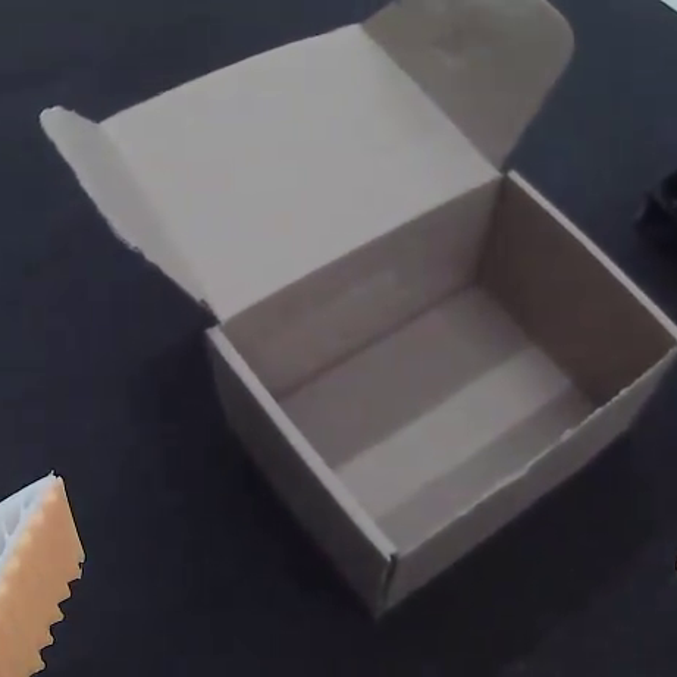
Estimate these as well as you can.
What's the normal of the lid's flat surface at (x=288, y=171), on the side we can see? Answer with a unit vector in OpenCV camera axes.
(0.15, -0.42, -0.89)

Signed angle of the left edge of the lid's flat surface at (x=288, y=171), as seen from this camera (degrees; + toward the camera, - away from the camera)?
7

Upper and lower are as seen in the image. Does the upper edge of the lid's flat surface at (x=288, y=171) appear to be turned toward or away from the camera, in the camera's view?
Away

